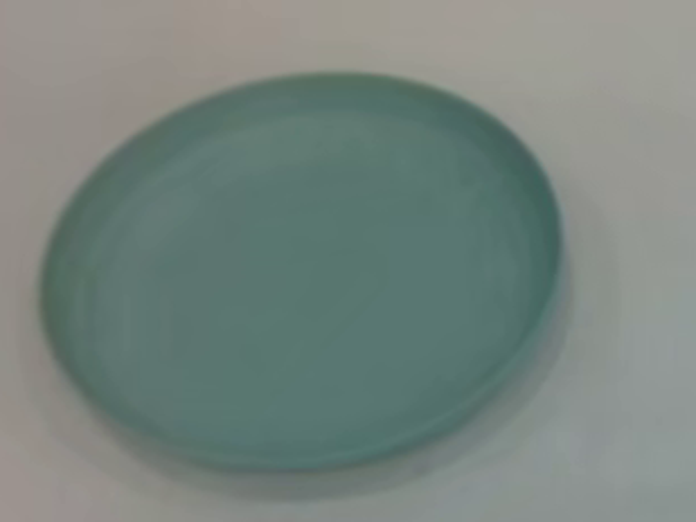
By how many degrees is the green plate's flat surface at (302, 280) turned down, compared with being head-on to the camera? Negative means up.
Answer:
-42
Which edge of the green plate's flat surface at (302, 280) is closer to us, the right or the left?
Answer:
right
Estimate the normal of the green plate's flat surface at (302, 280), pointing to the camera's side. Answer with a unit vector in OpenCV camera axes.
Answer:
[-0.16, -0.67, -0.73]
